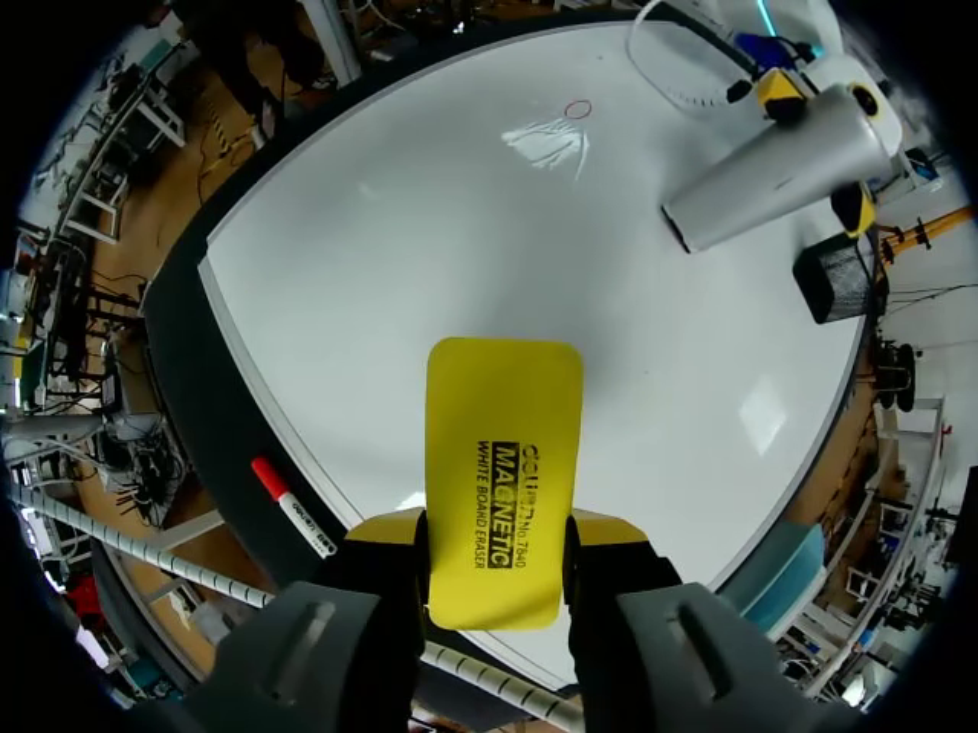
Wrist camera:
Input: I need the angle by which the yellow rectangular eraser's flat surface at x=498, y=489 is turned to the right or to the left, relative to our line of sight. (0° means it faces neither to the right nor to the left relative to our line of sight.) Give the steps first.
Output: Normal (right, down, forward): [-0.03, -0.07, -1.00]
Result: 0 degrees
